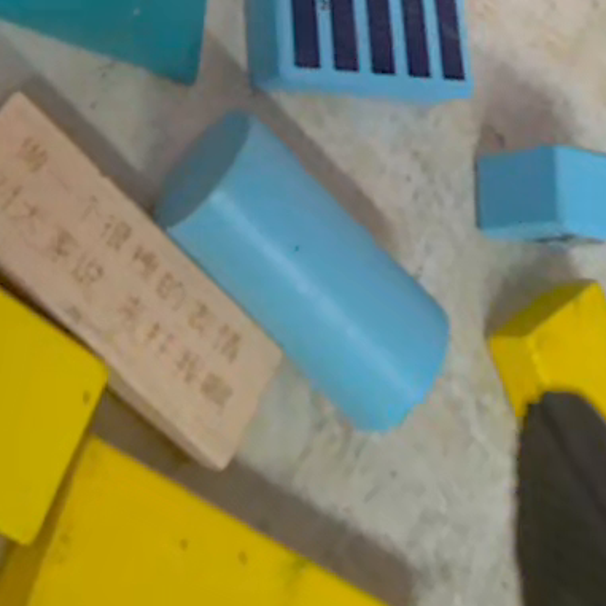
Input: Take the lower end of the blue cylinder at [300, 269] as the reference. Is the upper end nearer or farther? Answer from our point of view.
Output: Nearer.
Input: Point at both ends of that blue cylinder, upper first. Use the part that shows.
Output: [190, 146] and [421, 402]
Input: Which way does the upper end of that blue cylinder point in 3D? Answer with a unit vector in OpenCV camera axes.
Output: [-0.65, -0.63, -0.44]
